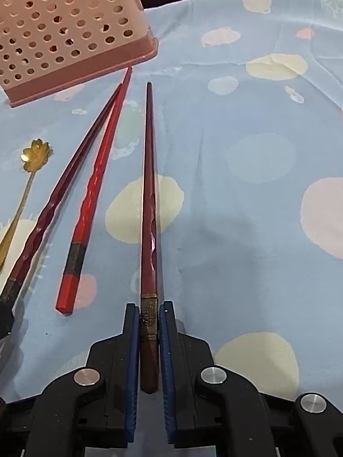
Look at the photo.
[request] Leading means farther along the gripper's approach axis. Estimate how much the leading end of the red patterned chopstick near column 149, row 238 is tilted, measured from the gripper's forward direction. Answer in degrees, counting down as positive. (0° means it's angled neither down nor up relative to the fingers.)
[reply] -36
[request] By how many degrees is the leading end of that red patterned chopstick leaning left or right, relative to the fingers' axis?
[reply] 0°
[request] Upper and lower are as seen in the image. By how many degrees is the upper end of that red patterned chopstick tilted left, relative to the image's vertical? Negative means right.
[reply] 0
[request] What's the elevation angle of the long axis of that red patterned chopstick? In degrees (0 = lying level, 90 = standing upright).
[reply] 5°
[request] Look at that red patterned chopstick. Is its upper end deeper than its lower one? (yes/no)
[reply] yes
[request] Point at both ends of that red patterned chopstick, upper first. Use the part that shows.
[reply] column 149, row 82 and column 148, row 393
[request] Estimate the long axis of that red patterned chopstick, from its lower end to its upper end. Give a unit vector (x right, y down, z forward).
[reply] (-0.04, -0.76, 0.65)
